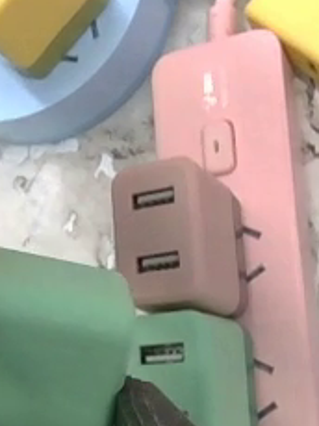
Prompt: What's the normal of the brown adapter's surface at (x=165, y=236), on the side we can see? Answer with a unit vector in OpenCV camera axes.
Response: x=-0.33, y=-0.24, z=-0.91

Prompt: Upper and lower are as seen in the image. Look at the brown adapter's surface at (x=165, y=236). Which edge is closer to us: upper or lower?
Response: the lower edge

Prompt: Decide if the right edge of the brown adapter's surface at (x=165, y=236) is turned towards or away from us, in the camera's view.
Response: towards us

